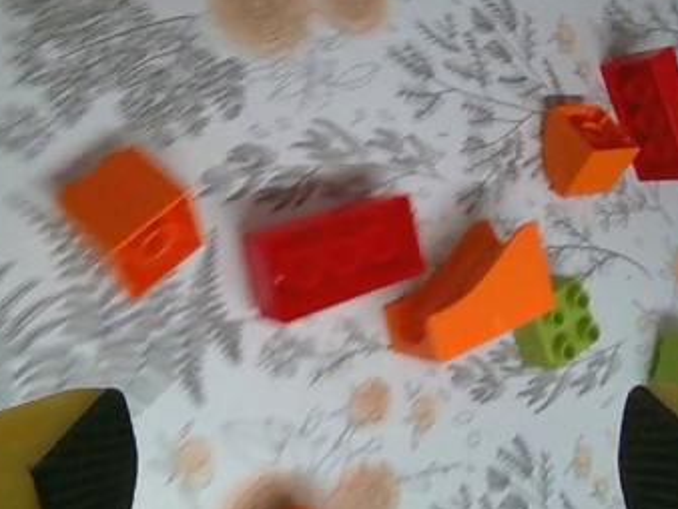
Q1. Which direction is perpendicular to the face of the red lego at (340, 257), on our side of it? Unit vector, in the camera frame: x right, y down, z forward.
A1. [0.51, 0.06, -0.86]

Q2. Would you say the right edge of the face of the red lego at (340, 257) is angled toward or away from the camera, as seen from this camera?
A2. Away.

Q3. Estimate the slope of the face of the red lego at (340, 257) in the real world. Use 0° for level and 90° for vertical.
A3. 0 deg.

